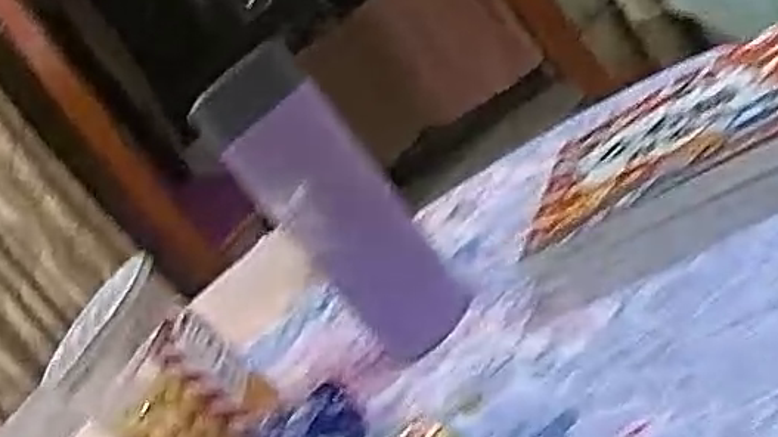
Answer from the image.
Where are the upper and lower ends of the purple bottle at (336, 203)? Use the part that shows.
(233, 67) and (444, 340)
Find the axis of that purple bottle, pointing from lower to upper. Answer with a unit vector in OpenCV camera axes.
[-0.61, -0.78, -0.15]
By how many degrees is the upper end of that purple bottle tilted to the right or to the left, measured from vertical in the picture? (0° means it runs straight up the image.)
38° left.
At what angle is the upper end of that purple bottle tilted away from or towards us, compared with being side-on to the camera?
6° towards.
